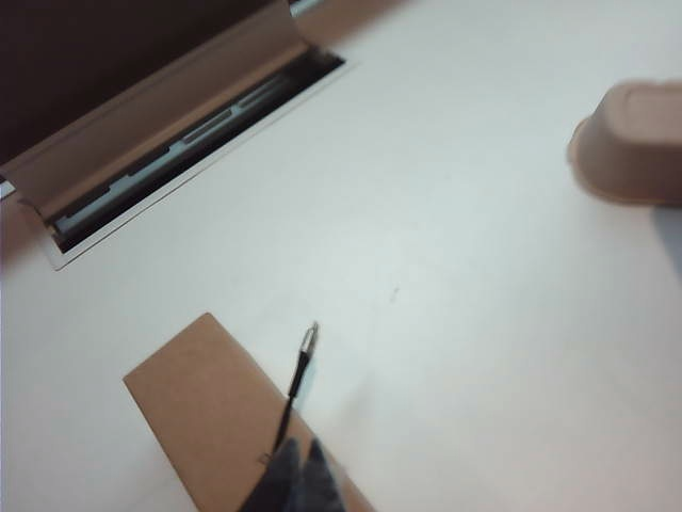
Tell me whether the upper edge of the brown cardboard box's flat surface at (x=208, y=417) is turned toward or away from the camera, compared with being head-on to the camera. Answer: away
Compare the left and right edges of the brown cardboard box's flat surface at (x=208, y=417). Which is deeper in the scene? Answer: the left edge
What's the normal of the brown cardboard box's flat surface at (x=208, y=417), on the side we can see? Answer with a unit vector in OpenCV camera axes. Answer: (-0.21, -0.57, -0.80)
